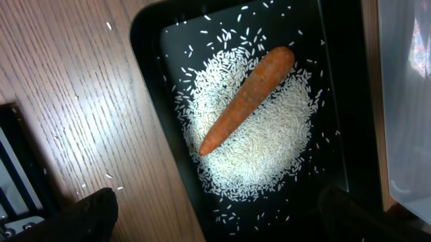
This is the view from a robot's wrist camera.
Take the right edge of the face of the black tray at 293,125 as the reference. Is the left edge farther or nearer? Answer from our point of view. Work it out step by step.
Normal (right, down, forward): [0.10, 0.24, -0.97]
Result: Nearer
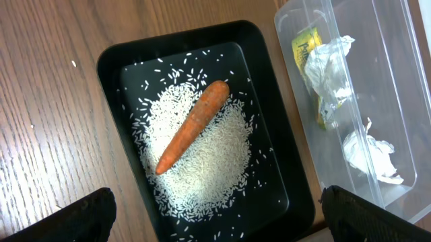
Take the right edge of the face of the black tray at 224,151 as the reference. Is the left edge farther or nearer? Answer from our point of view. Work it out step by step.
Normal (right, down, forward): [0.33, -0.04, -0.94]
Result: Nearer
